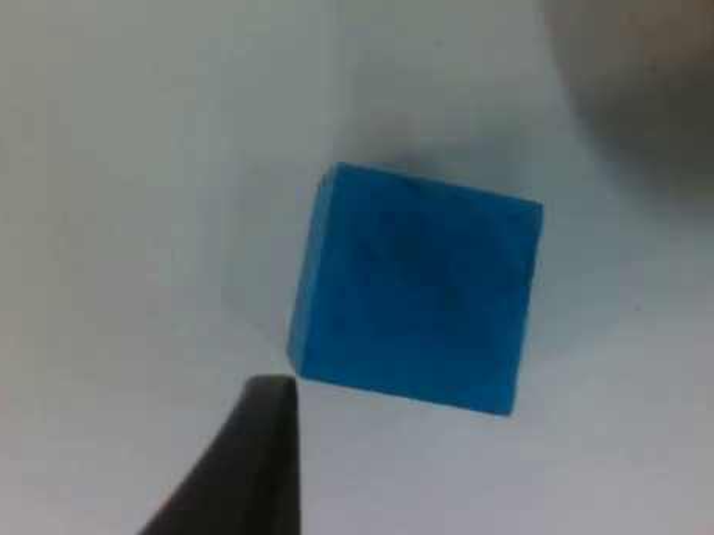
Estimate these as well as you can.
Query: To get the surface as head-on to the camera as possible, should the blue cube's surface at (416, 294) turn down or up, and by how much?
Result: Turn it up by 2 degrees
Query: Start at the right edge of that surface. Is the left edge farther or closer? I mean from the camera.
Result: Closer
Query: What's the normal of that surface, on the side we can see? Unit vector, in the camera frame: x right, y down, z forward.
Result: (0.12, 0.00, -0.99)
